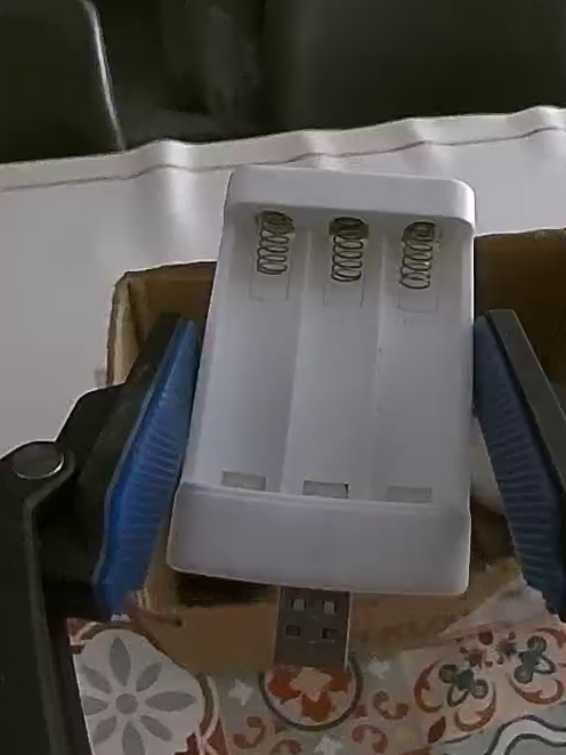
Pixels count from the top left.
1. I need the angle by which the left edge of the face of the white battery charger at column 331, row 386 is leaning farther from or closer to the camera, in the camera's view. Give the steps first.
Normal (right, down, forward): (-0.09, -0.29, -0.95)
Result: farther from the camera by 2 deg
